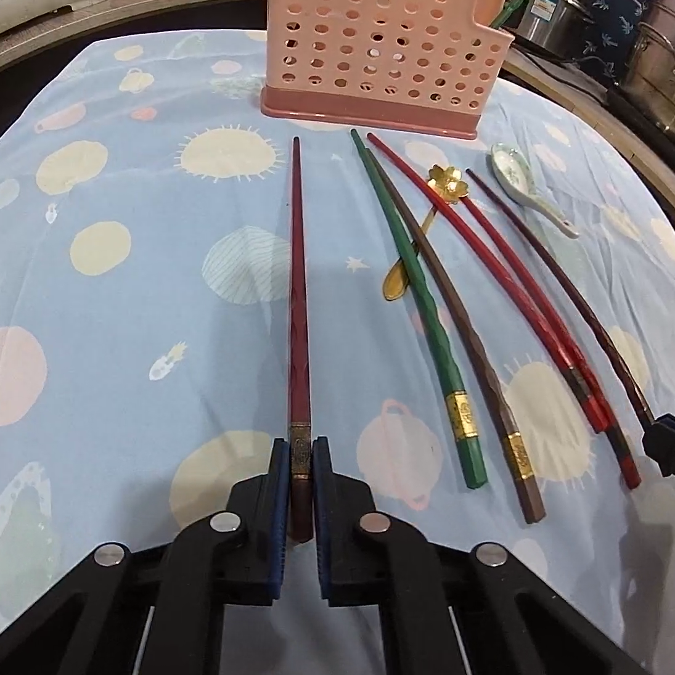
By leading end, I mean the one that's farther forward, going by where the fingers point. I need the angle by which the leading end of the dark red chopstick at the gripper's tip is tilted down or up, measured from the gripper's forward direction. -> up by 43°
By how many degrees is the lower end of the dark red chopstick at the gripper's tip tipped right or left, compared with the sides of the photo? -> right by 1°
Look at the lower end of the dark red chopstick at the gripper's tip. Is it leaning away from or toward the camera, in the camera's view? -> toward the camera
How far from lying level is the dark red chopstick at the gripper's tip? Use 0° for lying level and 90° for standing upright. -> 4°
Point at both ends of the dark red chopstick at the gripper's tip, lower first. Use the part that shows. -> (300,542) and (296,137)
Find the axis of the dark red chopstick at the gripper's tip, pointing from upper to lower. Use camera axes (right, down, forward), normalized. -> (0.06, 0.83, -0.55)
